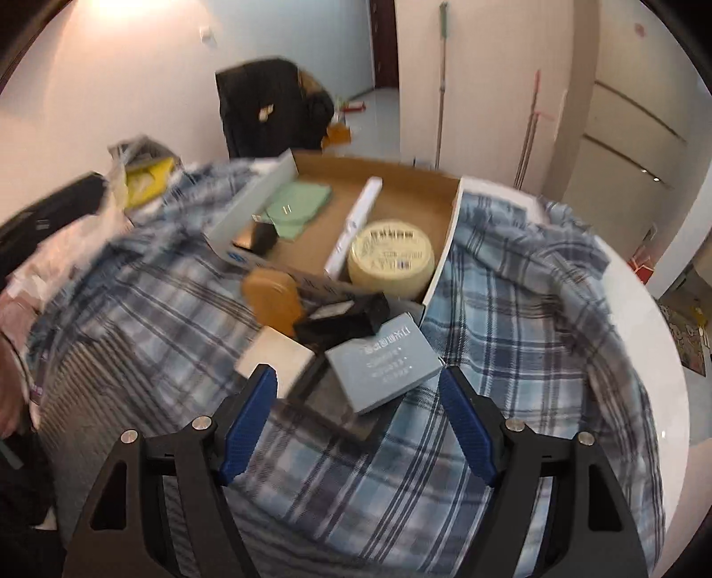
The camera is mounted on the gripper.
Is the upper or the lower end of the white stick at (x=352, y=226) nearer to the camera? lower
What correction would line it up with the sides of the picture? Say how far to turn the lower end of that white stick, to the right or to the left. turn it 26 deg right
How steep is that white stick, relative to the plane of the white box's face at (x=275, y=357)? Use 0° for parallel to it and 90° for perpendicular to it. 3 deg
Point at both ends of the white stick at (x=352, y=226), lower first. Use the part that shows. (x=328, y=277) and (x=378, y=177)
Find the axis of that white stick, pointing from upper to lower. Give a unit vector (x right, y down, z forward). [-0.32, 0.80, -0.50]
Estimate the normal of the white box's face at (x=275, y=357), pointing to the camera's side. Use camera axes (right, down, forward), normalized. [-0.08, -0.60, -0.80]
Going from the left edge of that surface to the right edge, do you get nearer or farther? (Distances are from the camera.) nearer
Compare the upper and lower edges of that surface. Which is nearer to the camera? lower
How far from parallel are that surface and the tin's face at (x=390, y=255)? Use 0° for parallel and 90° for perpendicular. 1 deg
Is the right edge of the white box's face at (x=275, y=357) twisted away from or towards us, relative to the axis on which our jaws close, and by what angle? 5 deg towards
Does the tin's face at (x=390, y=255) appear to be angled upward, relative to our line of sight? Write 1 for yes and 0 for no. 1
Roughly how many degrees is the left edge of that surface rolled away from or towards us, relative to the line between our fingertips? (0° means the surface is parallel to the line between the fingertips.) 5 deg away
